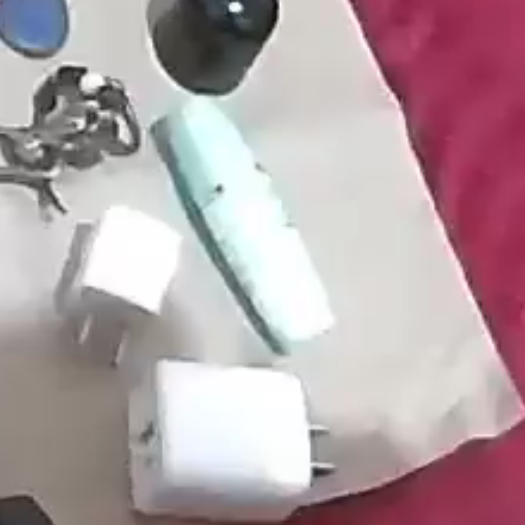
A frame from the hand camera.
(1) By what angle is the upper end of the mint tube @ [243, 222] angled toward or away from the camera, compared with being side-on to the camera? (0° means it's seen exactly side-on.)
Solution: 6 degrees away from the camera
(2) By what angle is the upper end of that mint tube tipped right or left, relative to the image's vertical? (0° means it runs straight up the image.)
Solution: 29 degrees left
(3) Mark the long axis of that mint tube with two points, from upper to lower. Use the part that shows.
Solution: [172, 98] and [310, 348]
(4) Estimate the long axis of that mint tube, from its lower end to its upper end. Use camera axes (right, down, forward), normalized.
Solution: (-0.51, -0.85, 0.07)
